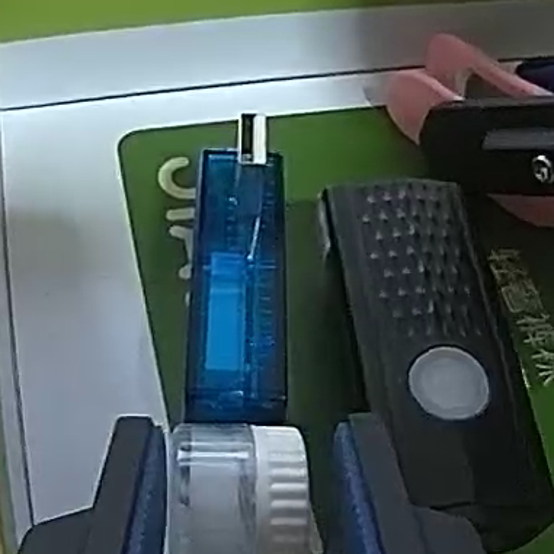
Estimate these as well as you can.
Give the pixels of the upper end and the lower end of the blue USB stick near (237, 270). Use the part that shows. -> (239, 116) and (235, 424)
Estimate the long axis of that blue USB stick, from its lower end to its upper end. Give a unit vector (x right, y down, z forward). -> [-0.02, -0.83, 0.56]
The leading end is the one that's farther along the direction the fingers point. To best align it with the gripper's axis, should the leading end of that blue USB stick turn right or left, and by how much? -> Turn it 1 degree left
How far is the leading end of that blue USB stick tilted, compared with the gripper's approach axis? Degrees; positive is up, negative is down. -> 36
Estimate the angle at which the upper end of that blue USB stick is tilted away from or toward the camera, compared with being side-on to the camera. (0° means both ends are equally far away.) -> 36 degrees away
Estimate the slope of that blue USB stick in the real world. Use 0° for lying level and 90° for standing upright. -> 1 degree
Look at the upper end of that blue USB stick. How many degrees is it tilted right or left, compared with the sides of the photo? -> 1 degree right
